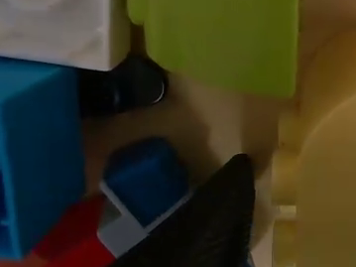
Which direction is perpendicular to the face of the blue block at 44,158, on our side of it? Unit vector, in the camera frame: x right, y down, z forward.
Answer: [0.93, 0.14, -0.33]
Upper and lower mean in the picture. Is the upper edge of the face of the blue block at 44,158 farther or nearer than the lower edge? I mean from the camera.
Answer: nearer
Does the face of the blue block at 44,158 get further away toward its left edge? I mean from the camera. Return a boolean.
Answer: false
